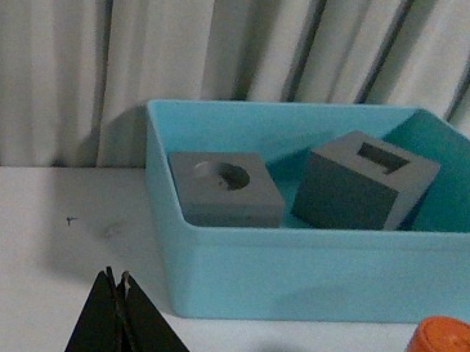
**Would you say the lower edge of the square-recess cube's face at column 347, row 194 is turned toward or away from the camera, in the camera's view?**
Away.

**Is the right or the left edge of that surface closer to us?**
Right.

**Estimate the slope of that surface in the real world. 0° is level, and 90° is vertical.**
88 degrees.

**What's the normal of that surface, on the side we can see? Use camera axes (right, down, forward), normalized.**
[-0.65, 0.26, -0.71]

